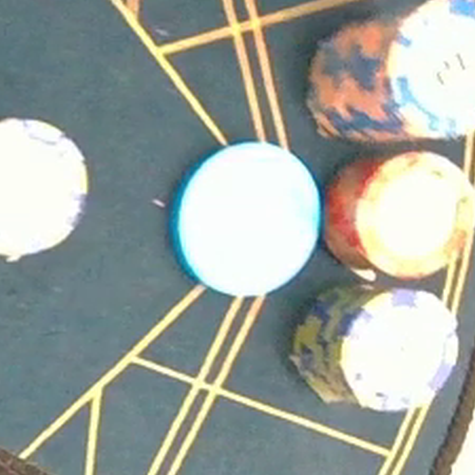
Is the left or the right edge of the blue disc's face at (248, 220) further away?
Right.

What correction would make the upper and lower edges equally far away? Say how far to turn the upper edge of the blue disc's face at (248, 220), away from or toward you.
Turn it 3 degrees away from me.

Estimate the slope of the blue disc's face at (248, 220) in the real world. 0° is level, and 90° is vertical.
1 degree.

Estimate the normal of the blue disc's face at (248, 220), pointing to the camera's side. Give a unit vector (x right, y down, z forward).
[0.57, 0.05, -0.82]

